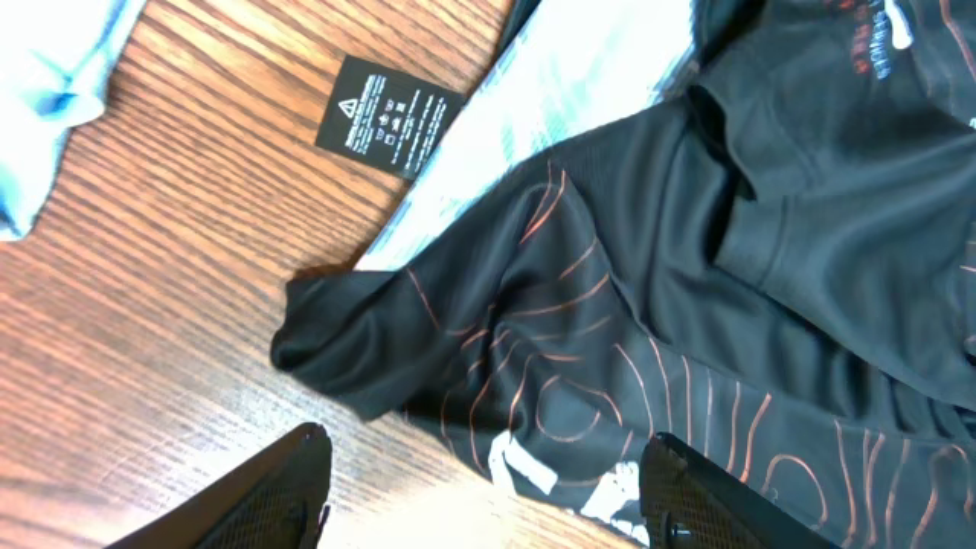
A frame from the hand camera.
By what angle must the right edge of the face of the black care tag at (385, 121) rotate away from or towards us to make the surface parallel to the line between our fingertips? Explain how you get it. Normal (right, down, forward): x=0.11, y=0.13, z=-0.99
Line between the fingertips: x=1.00, y=0.01, z=0.00
Result: Turn it towards us by 6°
